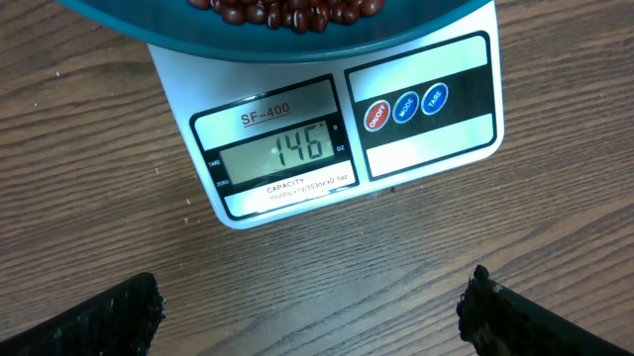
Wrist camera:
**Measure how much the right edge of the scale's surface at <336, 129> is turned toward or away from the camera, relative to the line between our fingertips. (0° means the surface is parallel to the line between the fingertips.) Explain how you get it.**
Normal (right, down, forward): (0.09, 0.33, -0.94)
Line between the fingertips: (1.00, 0.01, 0.00)
Result: 5 deg away.

